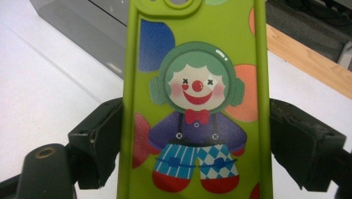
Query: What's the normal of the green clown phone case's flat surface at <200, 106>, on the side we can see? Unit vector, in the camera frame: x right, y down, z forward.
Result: [-0.06, -0.11, -0.99]
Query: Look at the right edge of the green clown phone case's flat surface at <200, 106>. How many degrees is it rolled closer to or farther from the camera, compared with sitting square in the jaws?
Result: Closer to the camera by 4°.
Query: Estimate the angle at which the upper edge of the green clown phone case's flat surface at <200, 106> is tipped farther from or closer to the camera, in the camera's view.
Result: Farther from the camera by 4°.
